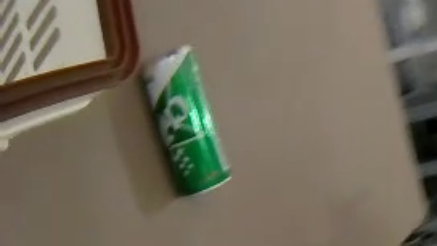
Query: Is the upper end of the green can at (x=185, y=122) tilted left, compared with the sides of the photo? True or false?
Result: True
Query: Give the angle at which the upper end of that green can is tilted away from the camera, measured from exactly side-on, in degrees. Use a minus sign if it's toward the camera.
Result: -2
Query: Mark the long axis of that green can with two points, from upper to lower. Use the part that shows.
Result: (x=164, y=54) and (x=208, y=190)
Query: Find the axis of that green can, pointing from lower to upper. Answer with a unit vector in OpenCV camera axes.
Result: x=-0.33, y=-0.94, z=-0.06
